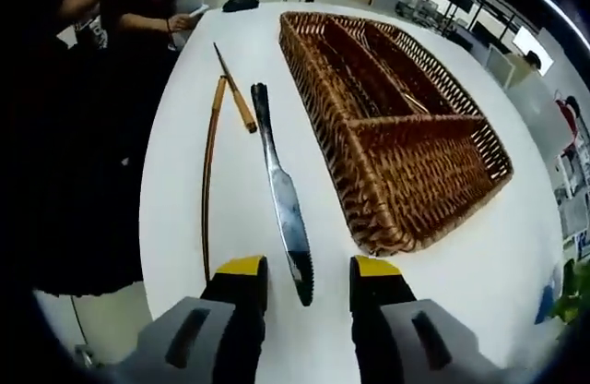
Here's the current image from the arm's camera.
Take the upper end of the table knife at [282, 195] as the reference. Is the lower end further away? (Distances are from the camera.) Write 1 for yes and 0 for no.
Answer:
0
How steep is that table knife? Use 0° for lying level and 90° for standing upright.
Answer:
0°
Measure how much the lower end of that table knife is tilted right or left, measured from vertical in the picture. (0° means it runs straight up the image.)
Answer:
right by 14°
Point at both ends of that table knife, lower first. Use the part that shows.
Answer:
[314, 304] and [257, 83]
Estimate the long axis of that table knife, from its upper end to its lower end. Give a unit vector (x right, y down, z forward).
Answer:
x=0.26, y=0.91, z=-0.32
